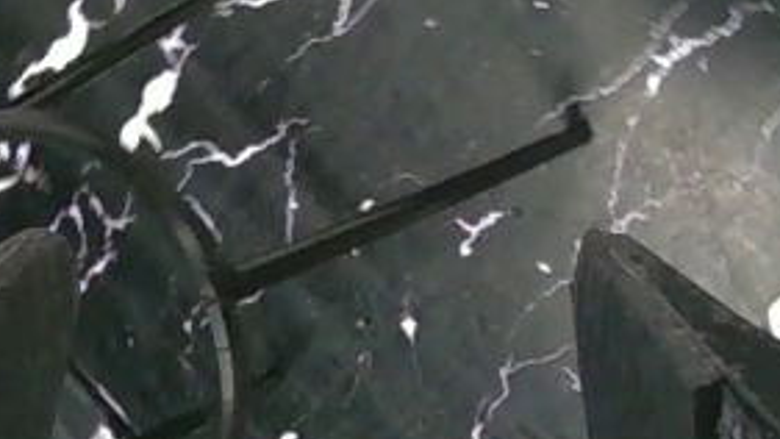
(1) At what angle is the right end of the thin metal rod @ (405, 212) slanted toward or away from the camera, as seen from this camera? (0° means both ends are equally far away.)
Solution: 29 degrees toward.
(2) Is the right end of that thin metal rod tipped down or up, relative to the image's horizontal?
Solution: Up.
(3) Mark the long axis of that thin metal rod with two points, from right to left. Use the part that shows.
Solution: (591, 130) and (219, 293)
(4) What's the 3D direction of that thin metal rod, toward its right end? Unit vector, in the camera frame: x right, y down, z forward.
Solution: x=0.80, y=-0.35, z=-0.48
